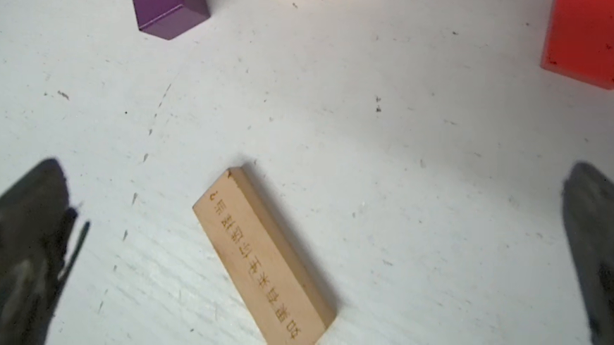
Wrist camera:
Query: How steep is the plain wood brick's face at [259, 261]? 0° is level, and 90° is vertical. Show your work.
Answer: Normal (right, down, forward): (-0.30, 0.03, -0.95)
Up: (-0.29, 0.03, -0.96)
Result: 1°
